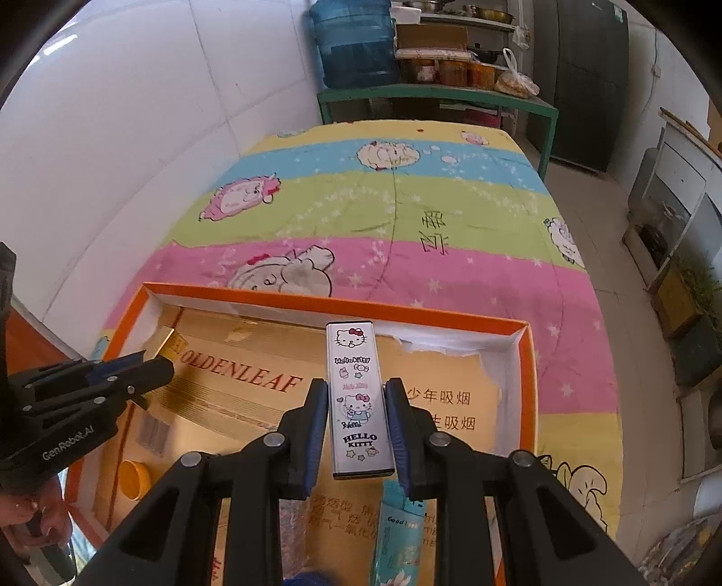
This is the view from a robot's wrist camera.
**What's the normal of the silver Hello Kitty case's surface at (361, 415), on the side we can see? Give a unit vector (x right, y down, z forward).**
x=-0.12, y=-0.57, z=-0.81

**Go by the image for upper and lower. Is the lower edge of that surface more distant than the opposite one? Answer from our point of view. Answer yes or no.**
no

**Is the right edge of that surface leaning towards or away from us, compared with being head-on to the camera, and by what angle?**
towards by 7 degrees

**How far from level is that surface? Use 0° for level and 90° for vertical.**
4 degrees

